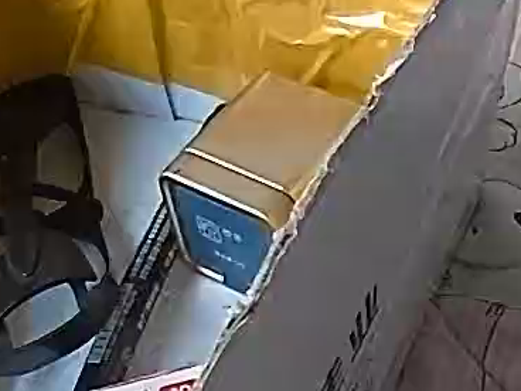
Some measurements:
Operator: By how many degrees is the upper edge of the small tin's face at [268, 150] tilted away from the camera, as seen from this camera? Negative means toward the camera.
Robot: 47
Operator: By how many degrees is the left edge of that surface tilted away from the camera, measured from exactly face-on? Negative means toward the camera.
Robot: 4
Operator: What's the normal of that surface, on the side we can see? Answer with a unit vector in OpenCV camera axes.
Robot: x=-0.07, y=-0.69, z=-0.72
